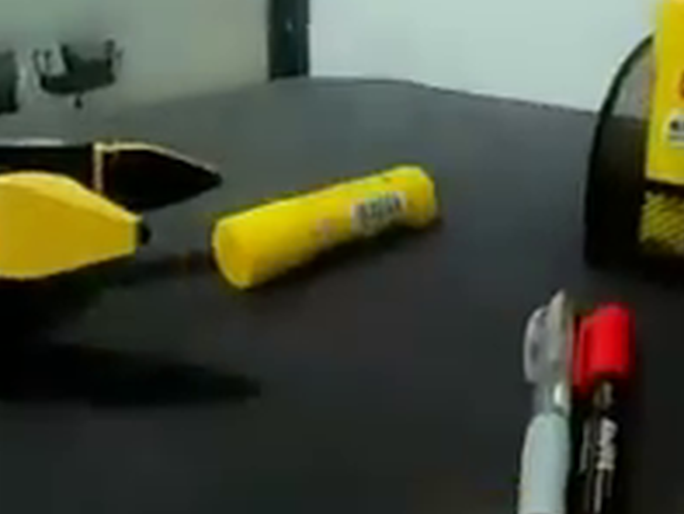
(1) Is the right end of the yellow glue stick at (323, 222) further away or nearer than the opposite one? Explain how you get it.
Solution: Ends: right (433, 185); left (215, 260)
Axis, left to right (right, down, forward): x=0.76, y=-0.29, z=0.58
Result: further away
